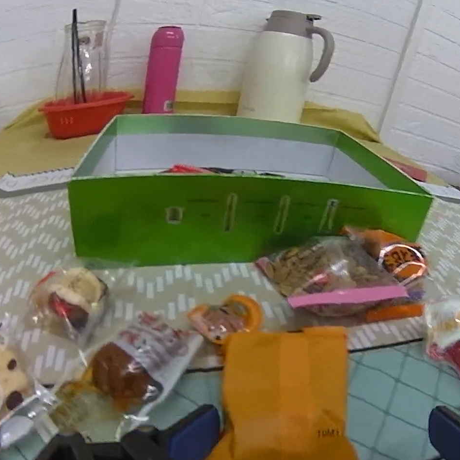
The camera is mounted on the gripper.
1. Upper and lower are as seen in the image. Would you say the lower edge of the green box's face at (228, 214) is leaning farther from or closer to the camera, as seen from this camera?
farther
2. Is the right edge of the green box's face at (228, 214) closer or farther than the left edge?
farther
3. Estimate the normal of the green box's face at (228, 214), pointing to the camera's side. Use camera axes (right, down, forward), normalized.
[0.15, 0.50, -0.85]
